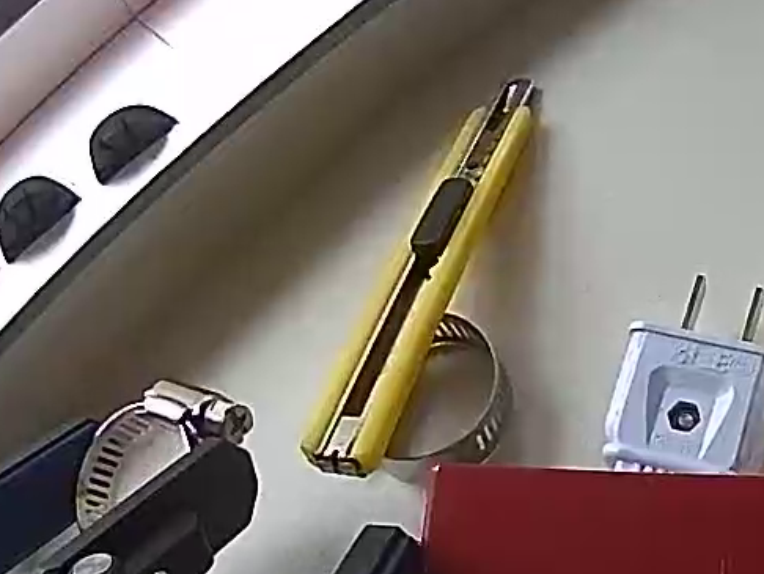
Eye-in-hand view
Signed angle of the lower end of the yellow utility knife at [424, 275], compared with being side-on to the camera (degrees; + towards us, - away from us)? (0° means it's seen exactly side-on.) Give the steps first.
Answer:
Ends: lower [336, 477]; upper [520, 76]
Axis, upper to lower (right, down, forward): x=-0.36, y=0.73, z=-0.58
Result: 39
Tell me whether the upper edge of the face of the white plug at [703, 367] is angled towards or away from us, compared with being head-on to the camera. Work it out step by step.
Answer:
Normal (right, down, forward): x=-0.41, y=-0.42, z=-0.81
Result: away from us
